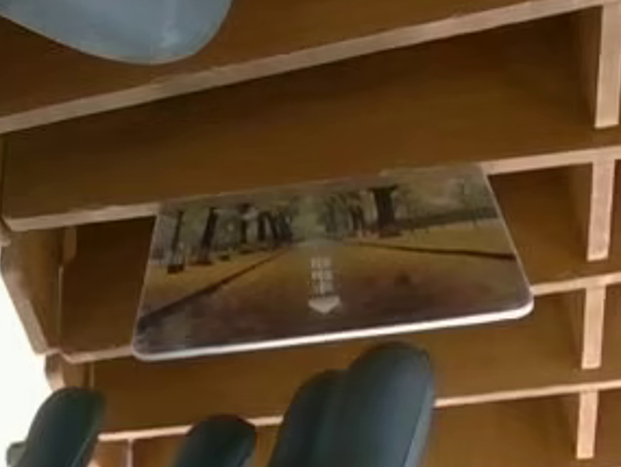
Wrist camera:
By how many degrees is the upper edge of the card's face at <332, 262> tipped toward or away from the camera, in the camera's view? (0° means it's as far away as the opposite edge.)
Away by 57 degrees
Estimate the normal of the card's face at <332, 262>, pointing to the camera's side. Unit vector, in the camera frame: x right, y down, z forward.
[-0.11, -0.85, -0.51]
